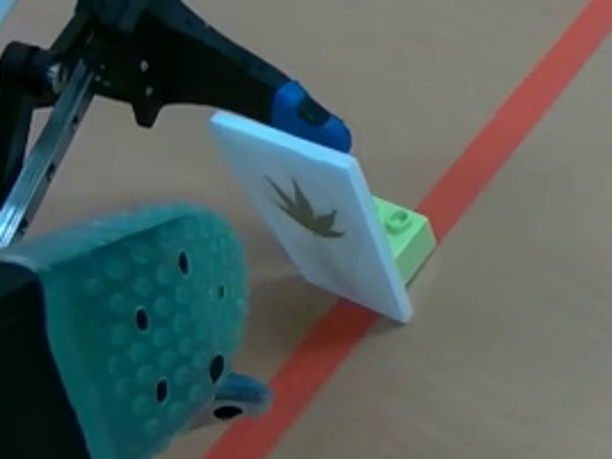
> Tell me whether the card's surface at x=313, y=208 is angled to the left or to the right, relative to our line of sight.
left
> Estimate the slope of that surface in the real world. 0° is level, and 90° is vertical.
85 degrees
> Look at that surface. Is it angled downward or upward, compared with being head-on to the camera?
down
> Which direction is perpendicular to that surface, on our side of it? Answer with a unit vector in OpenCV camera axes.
(-0.58, 0.73, -0.36)
